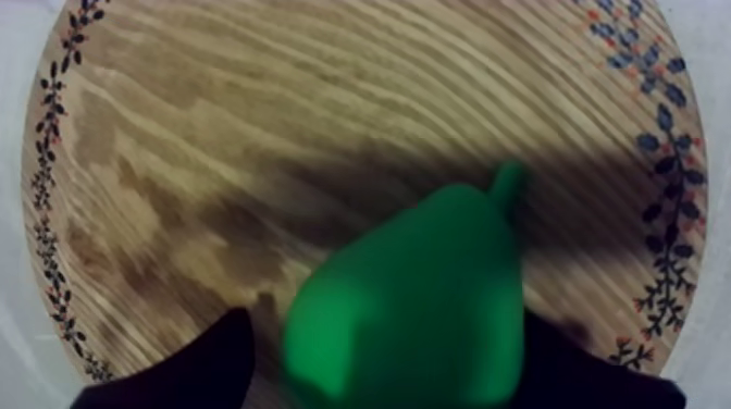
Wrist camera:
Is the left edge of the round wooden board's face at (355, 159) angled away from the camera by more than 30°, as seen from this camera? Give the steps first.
Normal (right, down, forward): x=-0.26, y=0.14, z=-0.96
Result: no
